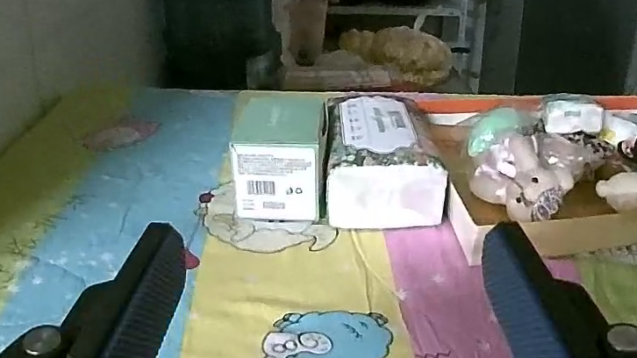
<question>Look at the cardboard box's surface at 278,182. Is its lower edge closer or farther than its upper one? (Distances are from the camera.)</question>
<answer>Farther</answer>
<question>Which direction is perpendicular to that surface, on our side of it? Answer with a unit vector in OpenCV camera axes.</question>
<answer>(-0.07, 0.46, -0.89)</answer>
